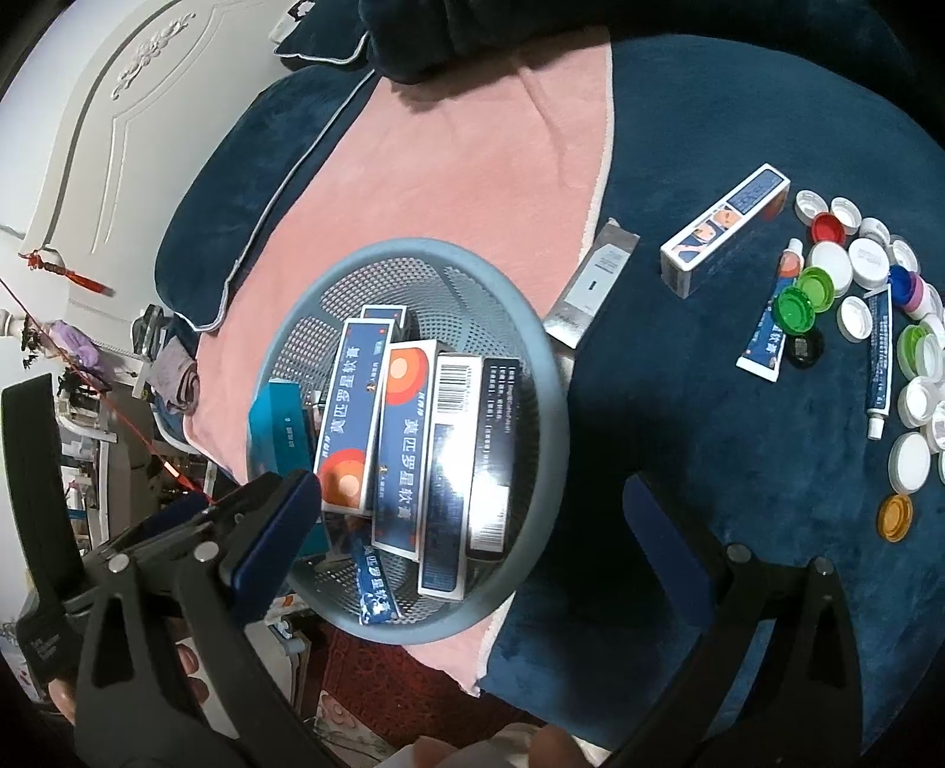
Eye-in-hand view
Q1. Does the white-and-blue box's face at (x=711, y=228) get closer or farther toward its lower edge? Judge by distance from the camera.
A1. closer

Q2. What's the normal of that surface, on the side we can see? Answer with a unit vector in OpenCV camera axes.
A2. x=-0.46, y=-0.25, z=-0.85

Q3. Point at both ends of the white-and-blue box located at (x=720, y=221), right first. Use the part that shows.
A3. (x=776, y=165) and (x=661, y=277)

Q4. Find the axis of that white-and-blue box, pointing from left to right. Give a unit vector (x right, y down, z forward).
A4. x=0.74, y=-0.64, z=-0.21

